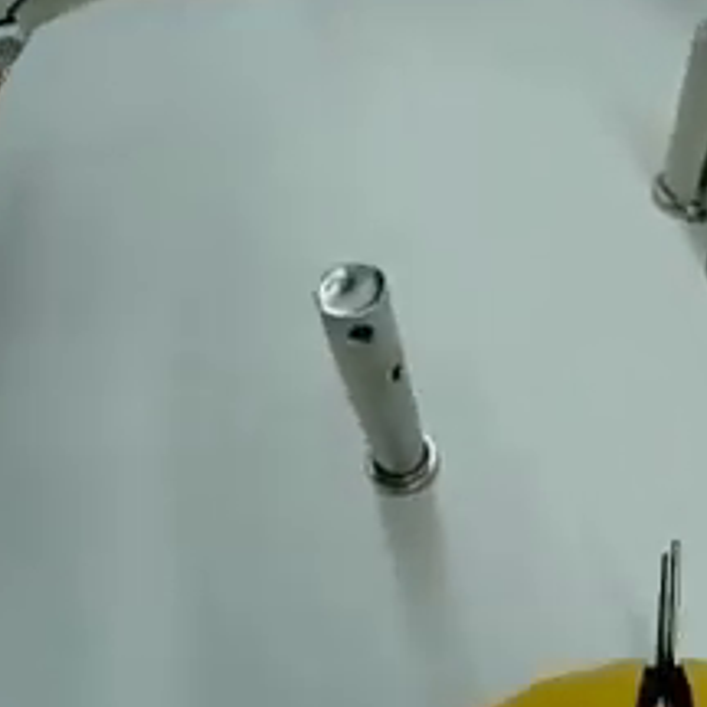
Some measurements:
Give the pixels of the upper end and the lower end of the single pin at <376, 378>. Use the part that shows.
<342, 264> and <414, 490>

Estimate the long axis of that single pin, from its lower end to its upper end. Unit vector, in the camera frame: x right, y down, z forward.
x=-0.22, y=-0.62, z=-0.75

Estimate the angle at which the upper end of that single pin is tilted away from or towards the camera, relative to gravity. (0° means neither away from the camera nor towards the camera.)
2 deg away

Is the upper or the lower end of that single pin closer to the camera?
upper

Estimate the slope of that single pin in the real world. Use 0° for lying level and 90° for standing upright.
88 deg

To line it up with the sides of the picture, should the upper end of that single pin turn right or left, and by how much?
turn it 18 deg right

